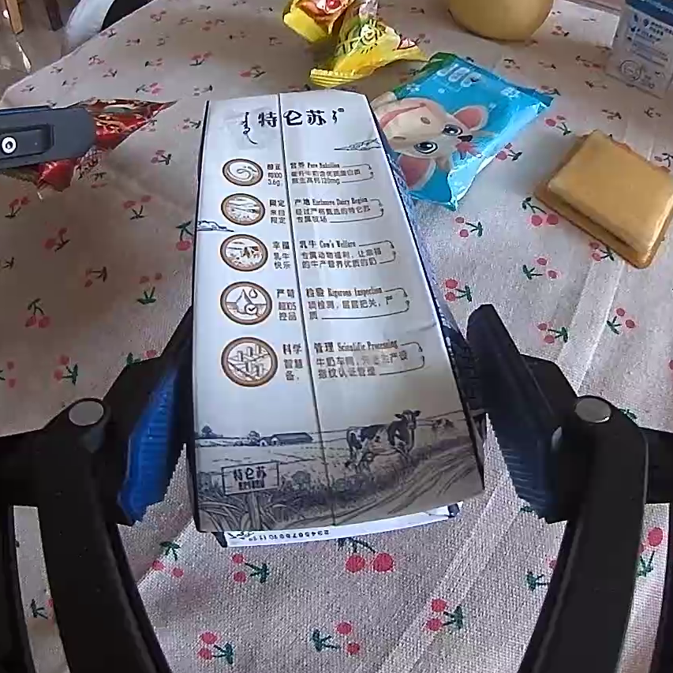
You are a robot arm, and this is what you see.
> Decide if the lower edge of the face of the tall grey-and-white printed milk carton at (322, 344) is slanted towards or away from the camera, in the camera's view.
towards
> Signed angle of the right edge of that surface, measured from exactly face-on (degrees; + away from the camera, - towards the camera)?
0
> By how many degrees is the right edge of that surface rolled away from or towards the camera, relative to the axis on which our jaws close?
away by 2°
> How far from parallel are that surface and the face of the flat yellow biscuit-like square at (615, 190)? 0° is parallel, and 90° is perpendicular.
5°
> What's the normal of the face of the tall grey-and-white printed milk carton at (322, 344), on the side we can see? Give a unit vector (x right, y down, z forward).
(0.03, -0.42, -0.91)
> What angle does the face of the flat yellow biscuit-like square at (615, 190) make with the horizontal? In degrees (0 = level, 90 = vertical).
3°
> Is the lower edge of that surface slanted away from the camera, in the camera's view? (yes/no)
no
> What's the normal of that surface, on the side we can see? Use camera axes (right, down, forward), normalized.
(-0.05, -0.41, -0.91)
